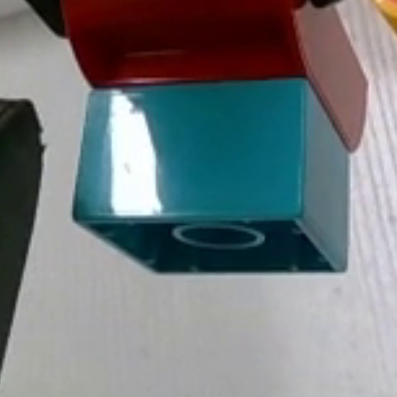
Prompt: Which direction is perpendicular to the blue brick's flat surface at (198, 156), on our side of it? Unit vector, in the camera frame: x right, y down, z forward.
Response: [-0.32, -0.19, -0.93]

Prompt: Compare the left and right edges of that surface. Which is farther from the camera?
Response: the left edge

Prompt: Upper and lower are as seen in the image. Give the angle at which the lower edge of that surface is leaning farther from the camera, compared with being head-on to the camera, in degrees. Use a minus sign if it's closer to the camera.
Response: -14

